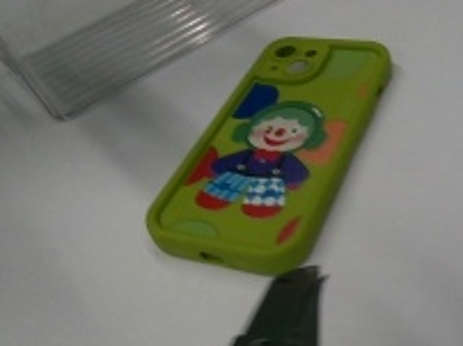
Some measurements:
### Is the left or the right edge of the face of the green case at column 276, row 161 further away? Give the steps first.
Normal (right, down, forward): [-0.32, -0.71, -0.63]
Result: Left

